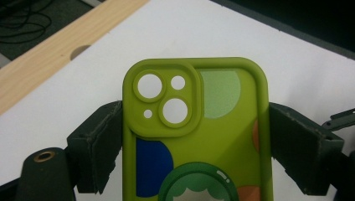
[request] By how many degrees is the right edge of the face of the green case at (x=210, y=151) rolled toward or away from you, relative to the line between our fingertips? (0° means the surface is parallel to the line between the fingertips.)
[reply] 1 deg toward
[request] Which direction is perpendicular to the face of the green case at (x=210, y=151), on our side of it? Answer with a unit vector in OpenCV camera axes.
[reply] x=-0.01, y=-0.11, z=-0.99
